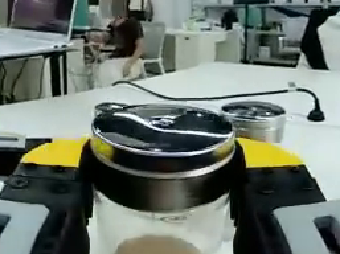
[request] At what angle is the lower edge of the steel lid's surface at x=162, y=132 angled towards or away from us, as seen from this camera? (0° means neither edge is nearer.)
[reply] 58 deg towards
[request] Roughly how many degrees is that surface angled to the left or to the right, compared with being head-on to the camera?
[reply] 6 deg right
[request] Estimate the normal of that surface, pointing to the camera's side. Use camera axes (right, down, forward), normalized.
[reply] (0.06, -0.86, -0.50)
